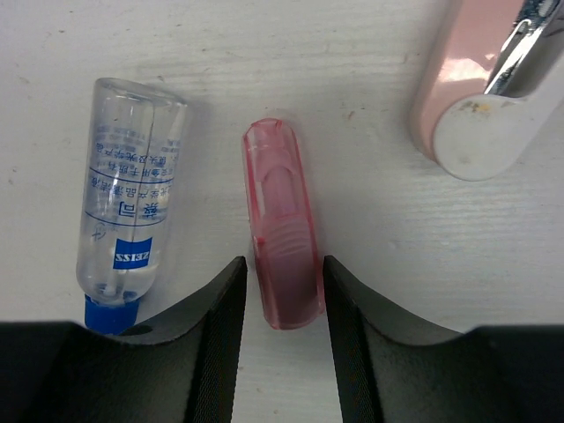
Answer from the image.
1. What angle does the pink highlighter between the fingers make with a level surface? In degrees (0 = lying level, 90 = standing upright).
8 deg
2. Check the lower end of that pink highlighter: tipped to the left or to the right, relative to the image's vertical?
right
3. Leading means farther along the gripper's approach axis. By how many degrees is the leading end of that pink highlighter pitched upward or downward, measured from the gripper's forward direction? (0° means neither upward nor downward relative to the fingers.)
up by 48 deg
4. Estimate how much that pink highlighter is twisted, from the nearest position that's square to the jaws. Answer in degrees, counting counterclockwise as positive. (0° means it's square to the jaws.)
11
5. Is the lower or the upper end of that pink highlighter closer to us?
upper
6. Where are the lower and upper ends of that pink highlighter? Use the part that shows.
(298, 328) and (266, 118)
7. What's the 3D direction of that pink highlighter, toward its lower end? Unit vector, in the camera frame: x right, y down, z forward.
[0.15, 0.98, 0.13]
